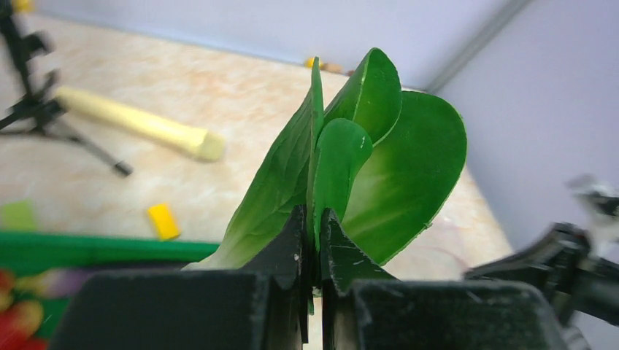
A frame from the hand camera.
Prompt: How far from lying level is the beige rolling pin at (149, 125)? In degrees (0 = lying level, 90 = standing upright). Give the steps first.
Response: Ends: right (223, 150); left (55, 93)
Axis, left to right (right, down, forward): [0.93, 0.32, 0.16]
Up: [0.42, -0.52, -0.74]
Result: 6°

